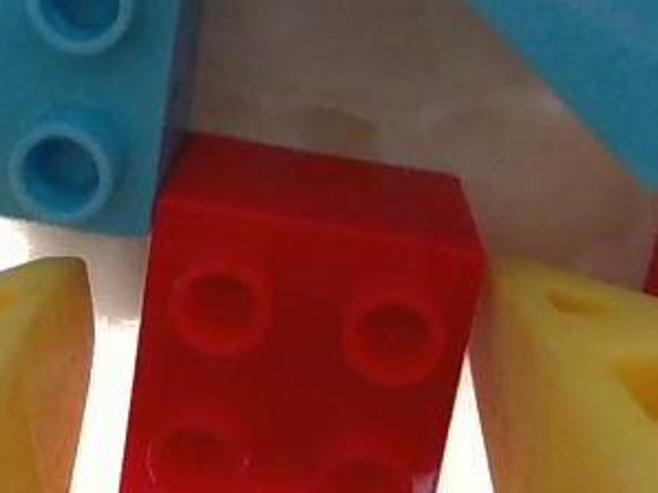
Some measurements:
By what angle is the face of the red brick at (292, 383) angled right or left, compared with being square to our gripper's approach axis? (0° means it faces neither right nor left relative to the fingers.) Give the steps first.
Normal (right, down, forward): [0.00, 0.45, -0.89]
Fingers: [-0.05, -0.69, 0.73]
Result: Left by 3°

